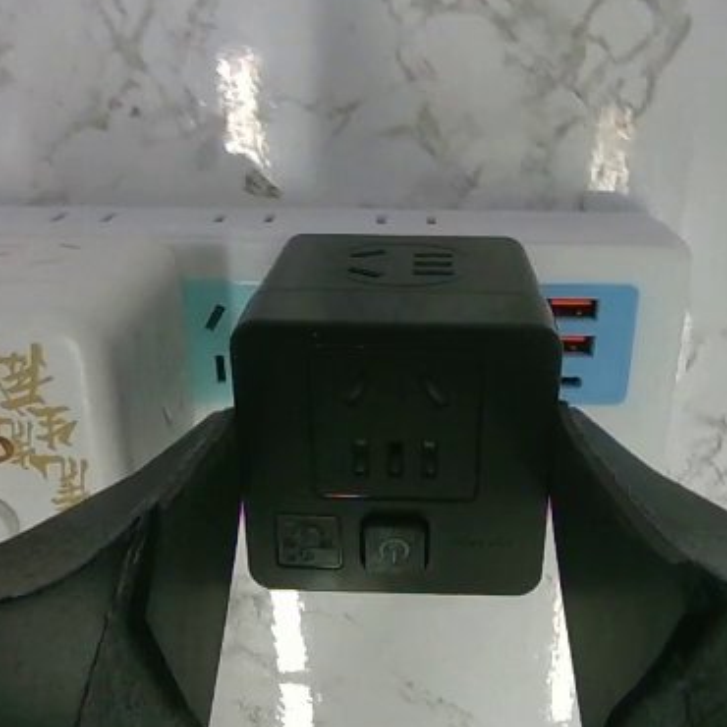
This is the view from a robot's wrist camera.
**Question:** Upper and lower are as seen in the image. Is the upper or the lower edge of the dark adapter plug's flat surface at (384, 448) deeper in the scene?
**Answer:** Lower.

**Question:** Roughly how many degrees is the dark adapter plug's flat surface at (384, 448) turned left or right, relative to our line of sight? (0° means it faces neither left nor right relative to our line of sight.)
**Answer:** Left by 4°.

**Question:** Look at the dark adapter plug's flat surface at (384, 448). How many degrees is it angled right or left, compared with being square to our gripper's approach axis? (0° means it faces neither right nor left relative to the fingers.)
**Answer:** Left by 2°.

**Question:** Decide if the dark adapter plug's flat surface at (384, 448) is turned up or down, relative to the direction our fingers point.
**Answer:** Up.

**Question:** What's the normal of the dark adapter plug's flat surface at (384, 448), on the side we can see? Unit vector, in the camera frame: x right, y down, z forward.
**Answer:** [-0.08, 0.38, -0.92]

